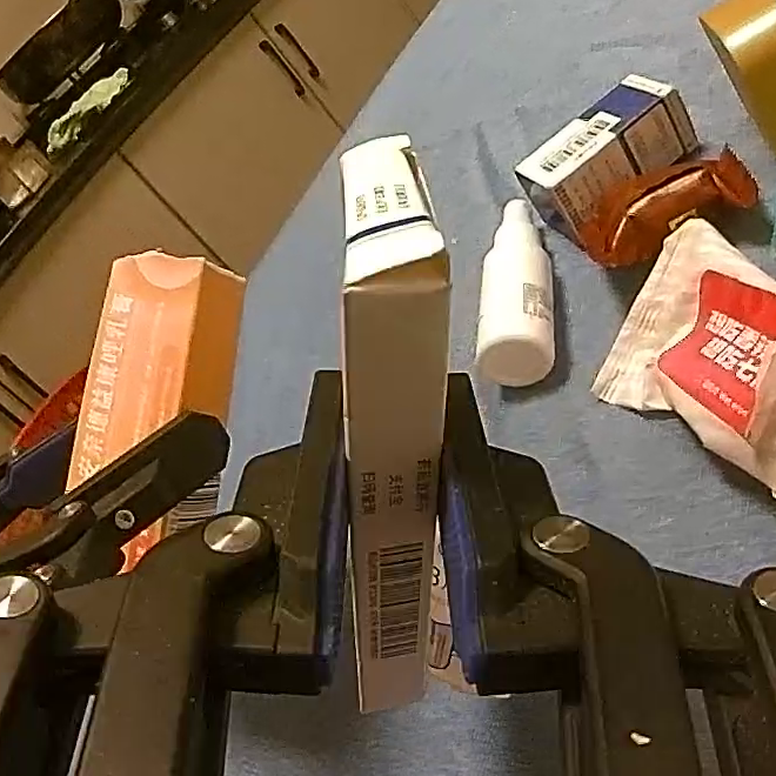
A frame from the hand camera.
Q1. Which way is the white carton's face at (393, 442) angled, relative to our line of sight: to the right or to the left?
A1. Right

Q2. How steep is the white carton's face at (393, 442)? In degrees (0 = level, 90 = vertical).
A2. 84 deg

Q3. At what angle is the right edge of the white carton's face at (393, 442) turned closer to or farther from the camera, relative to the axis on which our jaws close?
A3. 6 deg farther

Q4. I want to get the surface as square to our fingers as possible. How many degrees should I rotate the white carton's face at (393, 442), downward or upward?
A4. Turn it 6 deg up

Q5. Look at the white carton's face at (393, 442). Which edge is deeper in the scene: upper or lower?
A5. Lower

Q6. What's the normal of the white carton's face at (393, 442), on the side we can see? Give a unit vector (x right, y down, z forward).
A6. x=0.11, y=0.58, z=-0.81

